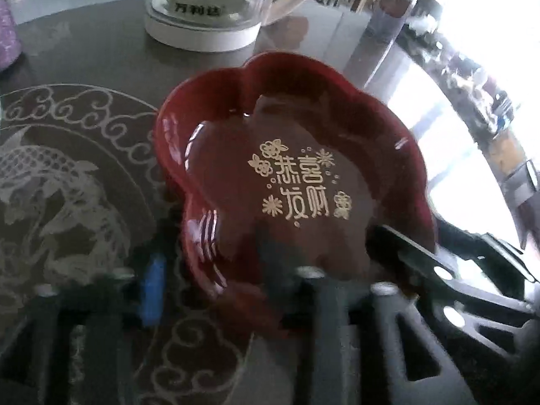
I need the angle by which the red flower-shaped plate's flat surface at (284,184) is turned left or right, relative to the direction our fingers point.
right by 9°

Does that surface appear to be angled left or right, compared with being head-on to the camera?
right

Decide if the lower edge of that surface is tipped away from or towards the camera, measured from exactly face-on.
towards

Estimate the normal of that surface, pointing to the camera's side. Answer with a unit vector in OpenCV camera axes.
x=0.32, y=-0.35, z=-0.88

